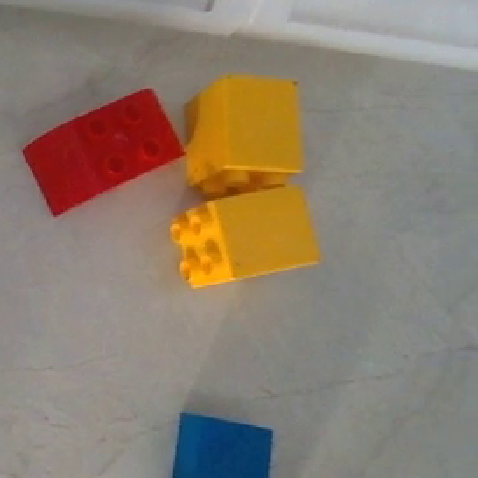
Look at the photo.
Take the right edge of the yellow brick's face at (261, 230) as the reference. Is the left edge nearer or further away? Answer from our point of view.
nearer
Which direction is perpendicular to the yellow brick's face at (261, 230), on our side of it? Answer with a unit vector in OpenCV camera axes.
[0.51, -0.16, -0.84]
